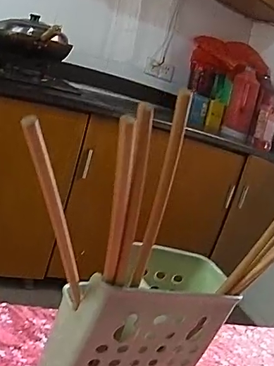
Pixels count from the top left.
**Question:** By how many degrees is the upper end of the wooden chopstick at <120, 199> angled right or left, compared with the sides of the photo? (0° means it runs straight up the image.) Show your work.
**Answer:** Ends: upper <129, 115>; lower <107, 282>
Result: Right by 8 degrees

